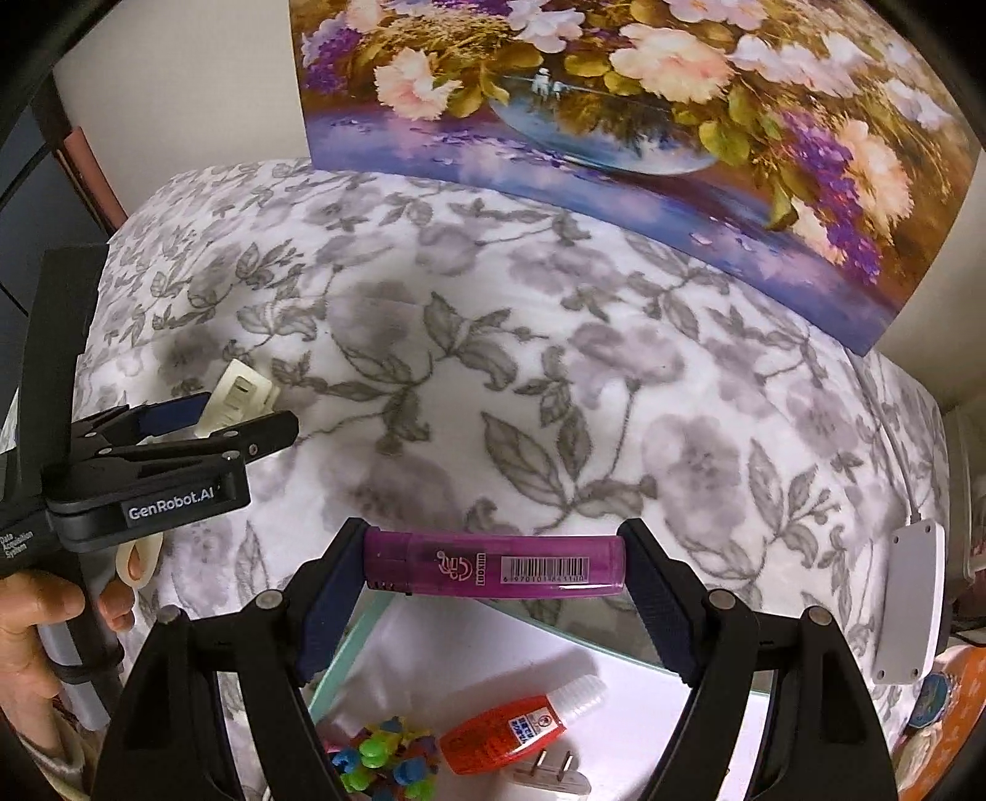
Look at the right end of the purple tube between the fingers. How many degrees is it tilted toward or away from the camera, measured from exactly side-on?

1° toward the camera.

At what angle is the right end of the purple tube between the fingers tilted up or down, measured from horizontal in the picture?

1° down.

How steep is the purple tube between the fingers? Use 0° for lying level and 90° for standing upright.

0°.

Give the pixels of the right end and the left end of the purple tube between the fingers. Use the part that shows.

(625, 564) and (363, 561)

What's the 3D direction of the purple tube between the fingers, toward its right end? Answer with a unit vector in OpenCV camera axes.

[1.00, 0.00, -0.02]

